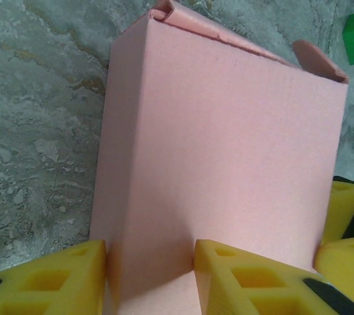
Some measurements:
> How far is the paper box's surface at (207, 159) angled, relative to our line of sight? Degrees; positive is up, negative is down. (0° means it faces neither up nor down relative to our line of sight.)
-7
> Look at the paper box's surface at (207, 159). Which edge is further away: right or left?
Right
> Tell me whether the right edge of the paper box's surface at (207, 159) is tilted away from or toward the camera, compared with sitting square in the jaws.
Away
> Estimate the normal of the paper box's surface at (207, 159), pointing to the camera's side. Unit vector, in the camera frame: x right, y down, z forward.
(0.53, 0.09, -0.84)
